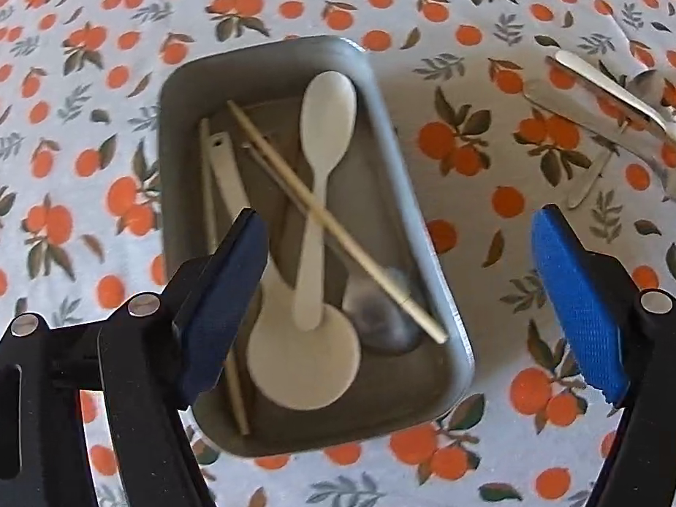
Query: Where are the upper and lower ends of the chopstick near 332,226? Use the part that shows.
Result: 227,101 and 445,341
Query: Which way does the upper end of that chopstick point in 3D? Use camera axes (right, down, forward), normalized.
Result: (-0.63, -0.71, 0.32)
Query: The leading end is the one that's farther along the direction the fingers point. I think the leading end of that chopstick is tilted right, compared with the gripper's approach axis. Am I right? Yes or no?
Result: No.
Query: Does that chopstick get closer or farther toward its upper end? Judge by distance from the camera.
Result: Farther.
